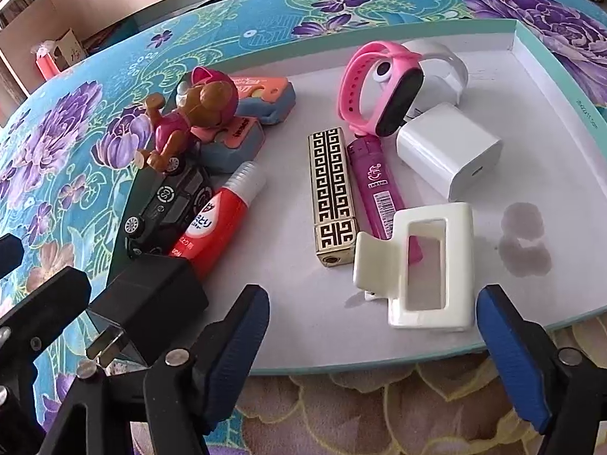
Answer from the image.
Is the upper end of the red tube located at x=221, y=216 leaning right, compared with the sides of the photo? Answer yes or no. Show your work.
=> Ends: upper x=259, y=164; lower x=187, y=269
Result: Yes.
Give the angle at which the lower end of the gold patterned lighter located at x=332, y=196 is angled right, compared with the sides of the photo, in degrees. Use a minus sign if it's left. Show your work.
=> Ends: lower x=339, y=265; upper x=326, y=128
Result: 6
